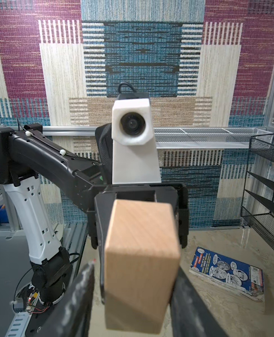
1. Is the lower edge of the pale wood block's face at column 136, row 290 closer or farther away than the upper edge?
Farther away.
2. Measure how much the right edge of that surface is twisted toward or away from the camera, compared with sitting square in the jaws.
Toward the camera by 4 degrees.
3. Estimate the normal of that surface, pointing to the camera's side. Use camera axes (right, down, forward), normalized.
[-0.03, 0.45, -0.89]
